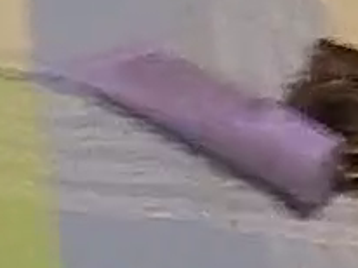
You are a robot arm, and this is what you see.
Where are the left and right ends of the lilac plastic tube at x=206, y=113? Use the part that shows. x=71, y=50 and x=338, y=180
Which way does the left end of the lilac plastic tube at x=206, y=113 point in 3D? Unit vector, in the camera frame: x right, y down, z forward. (-0.82, -0.39, 0.42)
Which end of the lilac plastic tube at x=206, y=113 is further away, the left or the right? Left.
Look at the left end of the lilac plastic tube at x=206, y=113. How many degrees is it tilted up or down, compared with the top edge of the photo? 26° up.
